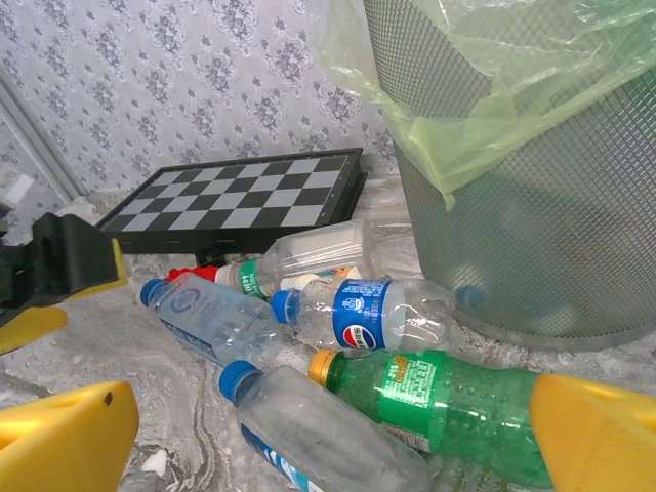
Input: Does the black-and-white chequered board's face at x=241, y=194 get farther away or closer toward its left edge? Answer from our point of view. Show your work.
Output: Normal (right, down, forward): (-0.23, -0.77, -0.59)
Result: farther away
